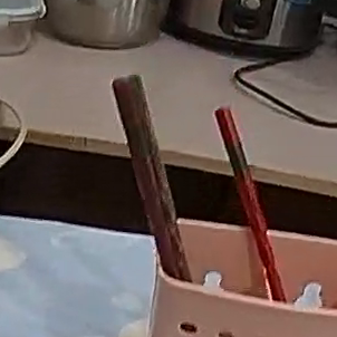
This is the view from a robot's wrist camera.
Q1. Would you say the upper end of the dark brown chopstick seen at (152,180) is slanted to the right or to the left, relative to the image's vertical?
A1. Left.

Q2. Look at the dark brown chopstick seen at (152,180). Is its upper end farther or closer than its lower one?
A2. Closer.

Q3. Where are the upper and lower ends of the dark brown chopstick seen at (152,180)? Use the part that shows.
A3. (126,76) and (178,284)

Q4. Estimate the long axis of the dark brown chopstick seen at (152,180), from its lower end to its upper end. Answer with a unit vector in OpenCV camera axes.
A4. (-0.19, -0.85, -0.50)

